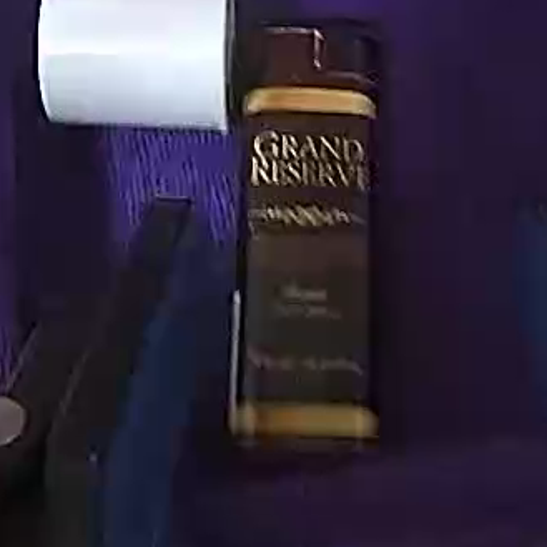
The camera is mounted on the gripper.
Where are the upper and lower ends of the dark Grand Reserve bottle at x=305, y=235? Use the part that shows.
x=320, y=19 and x=291, y=451
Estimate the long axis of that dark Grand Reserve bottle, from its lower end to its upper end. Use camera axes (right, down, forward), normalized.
(0.08, -0.95, 0.32)
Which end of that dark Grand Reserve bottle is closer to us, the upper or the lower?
The lower end
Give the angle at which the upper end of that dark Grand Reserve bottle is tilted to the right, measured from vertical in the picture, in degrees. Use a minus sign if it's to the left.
4
